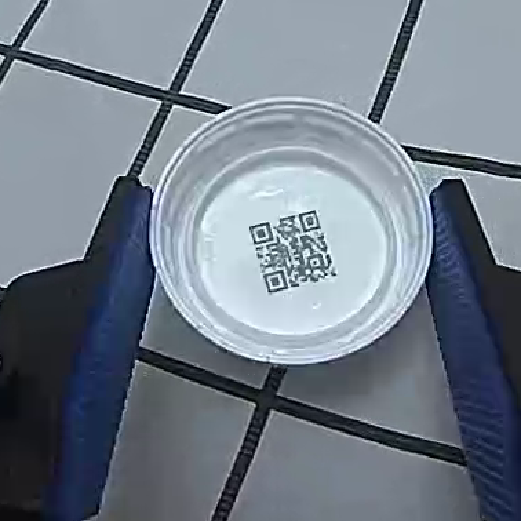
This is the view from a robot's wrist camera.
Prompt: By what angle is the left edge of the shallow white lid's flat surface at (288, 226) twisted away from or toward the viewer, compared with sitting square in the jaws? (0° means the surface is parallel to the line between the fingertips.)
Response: 0 deg

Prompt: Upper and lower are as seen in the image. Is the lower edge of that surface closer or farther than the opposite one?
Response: closer

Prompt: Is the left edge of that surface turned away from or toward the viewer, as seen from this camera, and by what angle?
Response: 0 deg

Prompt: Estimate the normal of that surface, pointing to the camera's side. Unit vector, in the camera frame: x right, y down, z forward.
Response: (-0.02, -0.16, -0.99)

